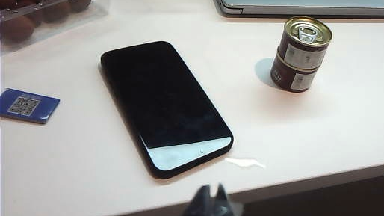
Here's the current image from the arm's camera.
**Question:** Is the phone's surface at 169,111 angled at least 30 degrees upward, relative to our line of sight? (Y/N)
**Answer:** Y

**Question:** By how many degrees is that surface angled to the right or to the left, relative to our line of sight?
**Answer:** to the right by 3 degrees

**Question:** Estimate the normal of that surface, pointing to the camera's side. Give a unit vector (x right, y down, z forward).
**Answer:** x=0.09, y=-0.64, z=-0.76

